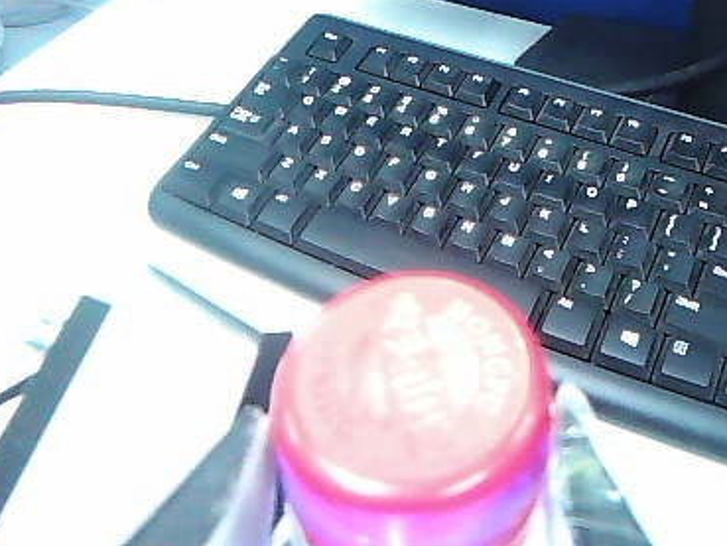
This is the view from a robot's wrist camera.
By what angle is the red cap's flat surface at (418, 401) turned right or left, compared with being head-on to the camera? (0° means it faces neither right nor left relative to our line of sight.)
1 degree left.
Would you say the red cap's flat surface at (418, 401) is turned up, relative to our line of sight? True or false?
True.
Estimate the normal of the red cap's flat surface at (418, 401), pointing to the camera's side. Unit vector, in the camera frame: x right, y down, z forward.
x=-0.06, y=-0.63, z=-0.78
